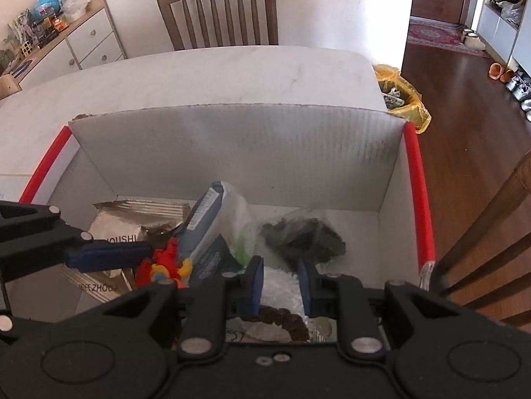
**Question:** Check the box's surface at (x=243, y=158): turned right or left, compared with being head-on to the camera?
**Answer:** left

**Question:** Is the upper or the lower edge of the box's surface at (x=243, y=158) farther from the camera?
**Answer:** the lower edge

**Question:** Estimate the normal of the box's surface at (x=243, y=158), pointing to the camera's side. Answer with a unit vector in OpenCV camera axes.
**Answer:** [-0.17, 0.79, -0.59]

